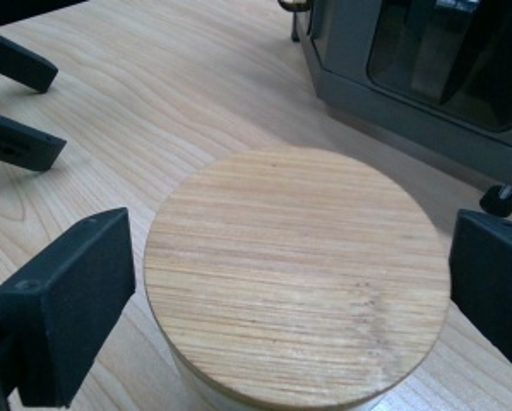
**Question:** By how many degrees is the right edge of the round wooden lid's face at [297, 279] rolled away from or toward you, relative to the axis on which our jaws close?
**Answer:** toward by 1°

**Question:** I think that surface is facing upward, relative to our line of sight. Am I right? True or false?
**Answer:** true

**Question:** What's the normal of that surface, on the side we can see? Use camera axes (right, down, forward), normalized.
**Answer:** [0.00, -0.66, -0.75]

